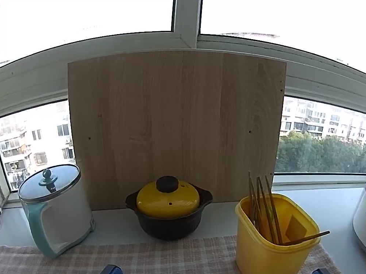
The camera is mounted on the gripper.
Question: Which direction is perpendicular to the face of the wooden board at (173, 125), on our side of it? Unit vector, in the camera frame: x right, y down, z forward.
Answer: x=0.08, y=0.22, z=-0.97

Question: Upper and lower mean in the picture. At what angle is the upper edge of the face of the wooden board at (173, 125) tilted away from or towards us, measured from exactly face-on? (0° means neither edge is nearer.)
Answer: 9 deg towards us

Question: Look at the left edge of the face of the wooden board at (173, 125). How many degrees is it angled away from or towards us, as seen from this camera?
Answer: 2 deg towards us

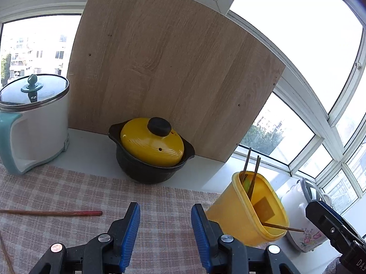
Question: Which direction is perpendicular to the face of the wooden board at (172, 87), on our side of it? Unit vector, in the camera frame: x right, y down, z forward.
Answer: x=0.22, y=0.54, z=-0.81

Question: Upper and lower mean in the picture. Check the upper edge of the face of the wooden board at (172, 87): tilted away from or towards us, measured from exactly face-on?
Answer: towards us

